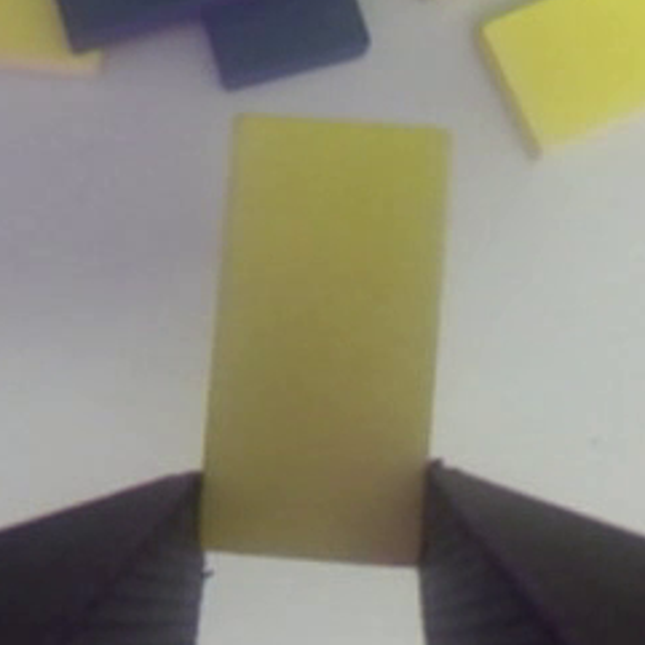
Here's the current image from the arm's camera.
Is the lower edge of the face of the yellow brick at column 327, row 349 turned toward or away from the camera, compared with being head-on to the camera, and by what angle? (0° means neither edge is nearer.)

Toward the camera by 2°

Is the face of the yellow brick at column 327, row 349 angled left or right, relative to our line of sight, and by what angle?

0°

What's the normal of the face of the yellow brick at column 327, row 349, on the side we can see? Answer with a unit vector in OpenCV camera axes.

x=0.00, y=-0.06, z=-1.00

